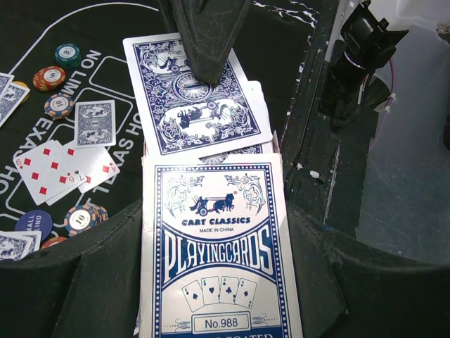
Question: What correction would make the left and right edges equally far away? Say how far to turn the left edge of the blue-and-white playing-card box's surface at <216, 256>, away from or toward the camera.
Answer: Turn it 3 degrees away from the camera

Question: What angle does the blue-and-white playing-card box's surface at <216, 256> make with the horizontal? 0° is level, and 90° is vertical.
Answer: 4 degrees

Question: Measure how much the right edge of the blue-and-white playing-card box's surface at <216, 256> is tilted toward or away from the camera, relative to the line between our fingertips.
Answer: 3 degrees away

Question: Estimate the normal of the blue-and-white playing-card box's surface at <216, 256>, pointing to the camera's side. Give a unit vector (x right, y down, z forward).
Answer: x=0.07, y=-0.39, z=-0.92

